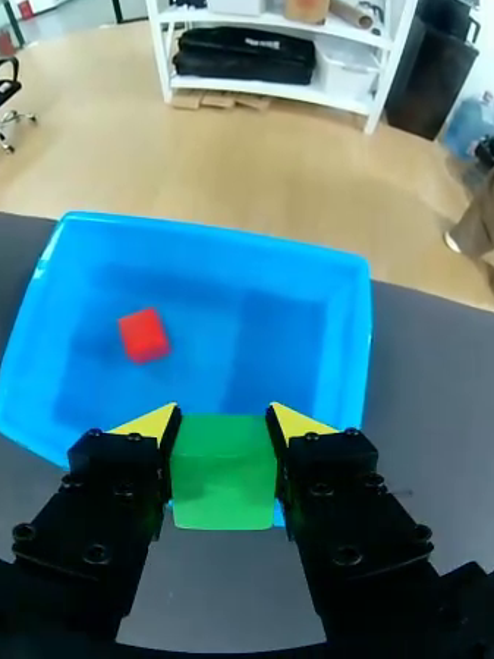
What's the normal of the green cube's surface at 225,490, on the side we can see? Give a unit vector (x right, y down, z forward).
(0.10, 0.09, -0.99)

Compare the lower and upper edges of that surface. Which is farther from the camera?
lower

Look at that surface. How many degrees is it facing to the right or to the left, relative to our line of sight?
2° right

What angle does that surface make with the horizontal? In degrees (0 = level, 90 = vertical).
21°

